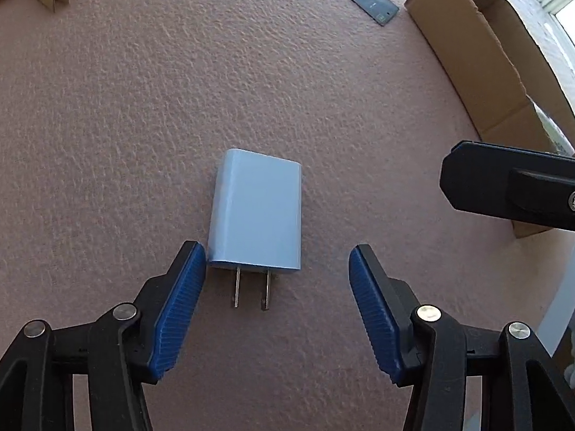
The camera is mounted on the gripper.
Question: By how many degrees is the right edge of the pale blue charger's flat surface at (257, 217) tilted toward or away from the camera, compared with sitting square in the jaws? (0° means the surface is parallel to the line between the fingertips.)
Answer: Away from the camera by 22 deg

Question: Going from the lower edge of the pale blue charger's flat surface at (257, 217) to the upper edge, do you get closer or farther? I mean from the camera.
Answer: Farther

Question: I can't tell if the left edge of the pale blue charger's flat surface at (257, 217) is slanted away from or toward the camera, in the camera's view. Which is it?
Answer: Toward the camera

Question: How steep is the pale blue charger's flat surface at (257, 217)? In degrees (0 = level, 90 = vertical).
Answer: 4 deg

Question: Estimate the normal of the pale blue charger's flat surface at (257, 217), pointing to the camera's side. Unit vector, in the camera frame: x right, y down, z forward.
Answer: (0.41, -0.29, -0.87)

